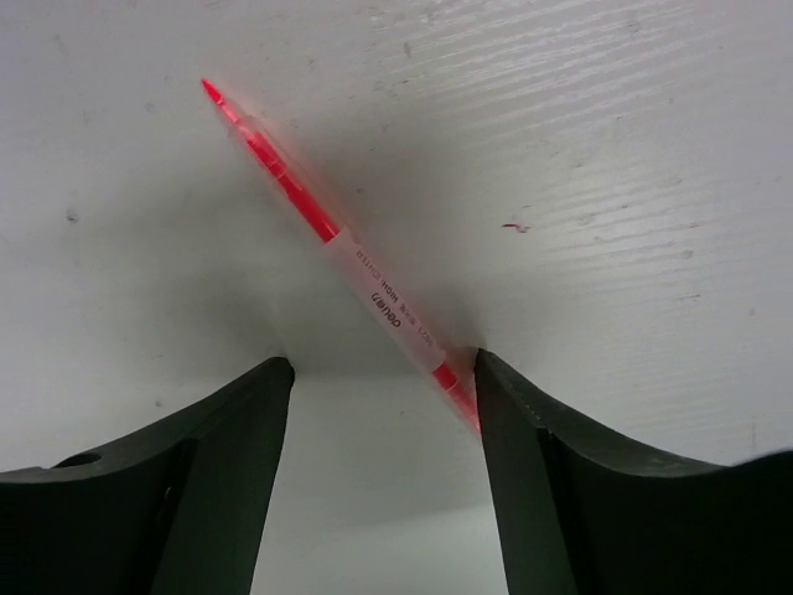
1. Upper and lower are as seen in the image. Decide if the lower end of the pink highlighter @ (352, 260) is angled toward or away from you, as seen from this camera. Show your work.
Ends: lower (485, 427); upper (205, 77)
Axis, upper to lower (right, down, forward): (0.57, 0.73, 0.38)
Result: away from me
